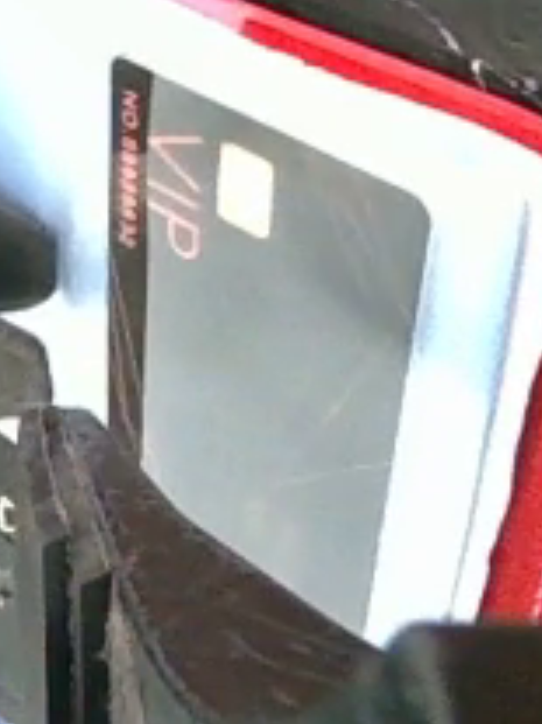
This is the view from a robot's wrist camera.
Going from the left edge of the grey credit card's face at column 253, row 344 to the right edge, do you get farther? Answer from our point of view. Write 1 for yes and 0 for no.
0
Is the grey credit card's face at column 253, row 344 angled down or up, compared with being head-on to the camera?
Down.
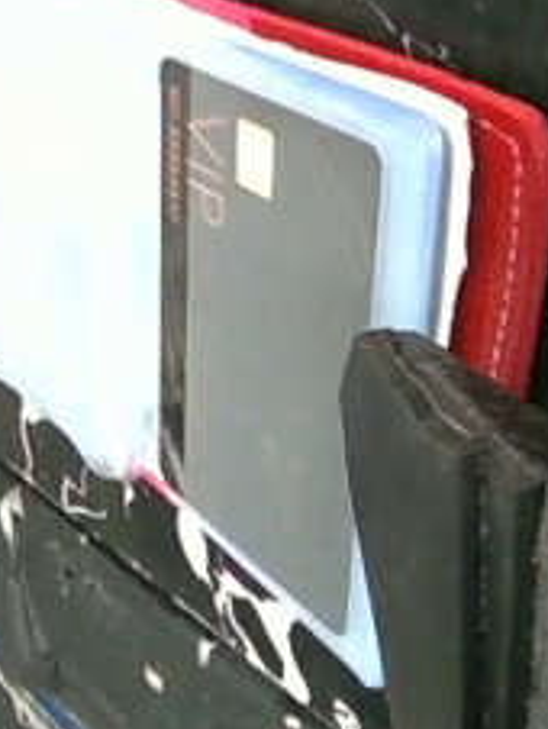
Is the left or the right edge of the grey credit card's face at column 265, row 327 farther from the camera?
The left edge.
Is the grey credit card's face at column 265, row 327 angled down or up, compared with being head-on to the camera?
Down.
